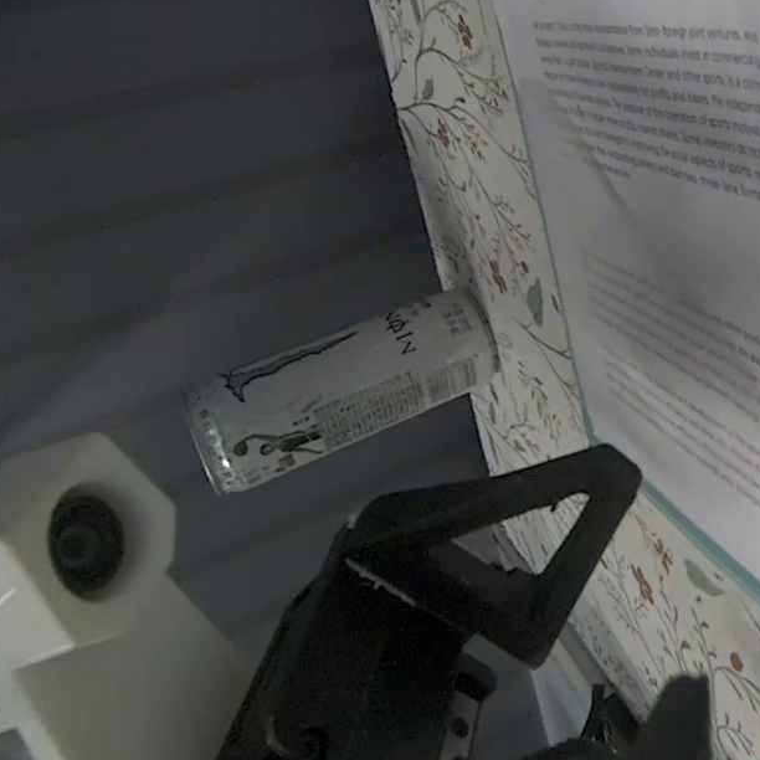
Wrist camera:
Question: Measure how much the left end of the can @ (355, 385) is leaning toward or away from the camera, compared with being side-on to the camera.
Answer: toward by 6°

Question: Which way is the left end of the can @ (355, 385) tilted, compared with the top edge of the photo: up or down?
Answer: down

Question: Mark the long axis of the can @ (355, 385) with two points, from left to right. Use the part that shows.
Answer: (197, 452) and (490, 328)

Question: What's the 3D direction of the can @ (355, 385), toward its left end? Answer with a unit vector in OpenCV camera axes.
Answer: x=-0.92, y=0.38, z=-0.12

